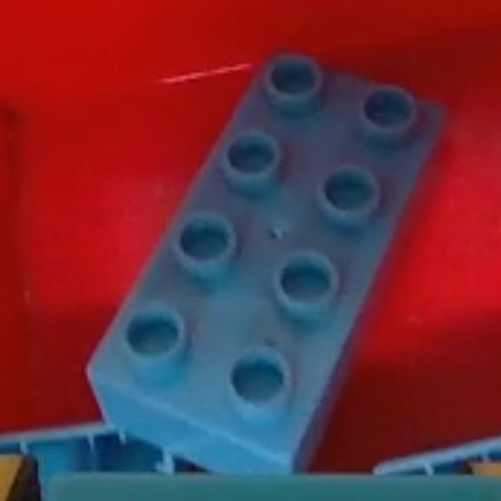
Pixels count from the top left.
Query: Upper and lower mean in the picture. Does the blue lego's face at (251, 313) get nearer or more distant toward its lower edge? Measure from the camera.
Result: Nearer
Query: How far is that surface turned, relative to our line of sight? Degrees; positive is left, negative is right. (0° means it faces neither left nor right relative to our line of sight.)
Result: 1
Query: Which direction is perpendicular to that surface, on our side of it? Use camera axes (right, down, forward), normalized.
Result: (-0.02, -0.42, -0.91)
